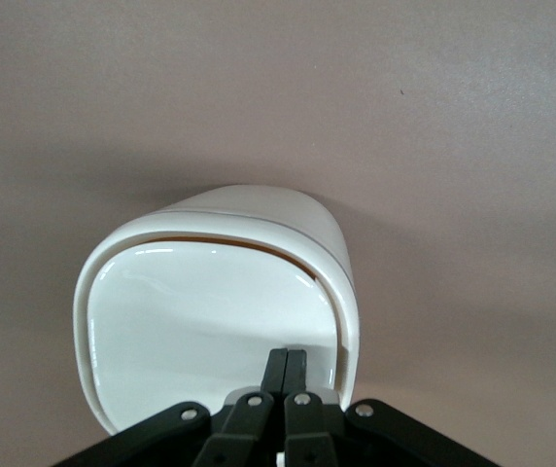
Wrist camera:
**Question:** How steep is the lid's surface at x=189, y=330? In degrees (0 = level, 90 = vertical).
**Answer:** 3°

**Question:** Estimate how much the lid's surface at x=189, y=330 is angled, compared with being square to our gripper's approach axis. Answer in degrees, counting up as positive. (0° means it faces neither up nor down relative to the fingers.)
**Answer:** -12

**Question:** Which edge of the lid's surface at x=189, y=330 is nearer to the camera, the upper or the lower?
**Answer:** The upper edge

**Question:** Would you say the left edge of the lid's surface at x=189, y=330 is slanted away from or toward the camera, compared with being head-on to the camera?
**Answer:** Away from the camera

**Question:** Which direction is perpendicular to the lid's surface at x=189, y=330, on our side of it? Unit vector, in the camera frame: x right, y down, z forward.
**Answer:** [-0.12, 0.33, -0.94]

